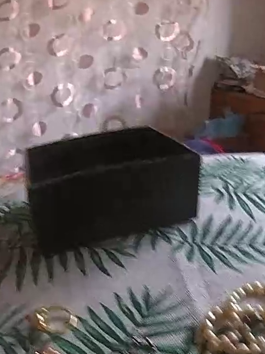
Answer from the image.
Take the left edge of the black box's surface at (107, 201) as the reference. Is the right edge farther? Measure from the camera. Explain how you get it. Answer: Normal (right, down, forward): (0.29, 0.33, -0.90)
Result: Yes.
